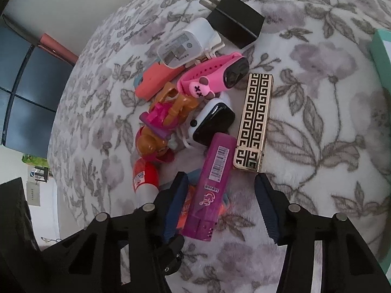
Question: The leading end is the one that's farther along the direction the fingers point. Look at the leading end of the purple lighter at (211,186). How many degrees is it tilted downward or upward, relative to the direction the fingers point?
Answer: Up by 43°

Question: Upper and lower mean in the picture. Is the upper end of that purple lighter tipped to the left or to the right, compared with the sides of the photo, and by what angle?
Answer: Right by 16°

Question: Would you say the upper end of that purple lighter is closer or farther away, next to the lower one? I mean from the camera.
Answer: Farther away

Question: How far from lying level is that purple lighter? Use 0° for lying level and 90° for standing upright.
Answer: 21°

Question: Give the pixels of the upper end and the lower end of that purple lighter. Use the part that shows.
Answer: (226,133) and (196,239)

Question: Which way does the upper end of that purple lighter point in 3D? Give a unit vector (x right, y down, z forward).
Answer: [0.31, -0.86, 0.41]

